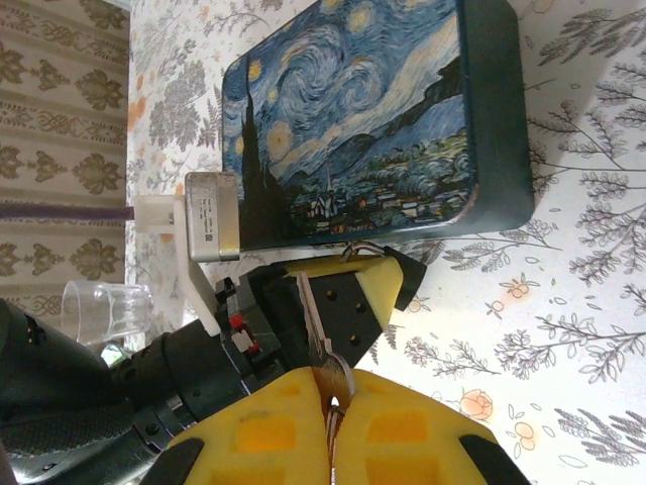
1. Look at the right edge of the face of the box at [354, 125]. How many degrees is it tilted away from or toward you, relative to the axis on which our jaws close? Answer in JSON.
{"direction": "toward", "degrees": 45}
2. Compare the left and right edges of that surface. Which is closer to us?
right
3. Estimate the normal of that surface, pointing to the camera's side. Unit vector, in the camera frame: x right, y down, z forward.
(-0.71, -0.03, -0.71)
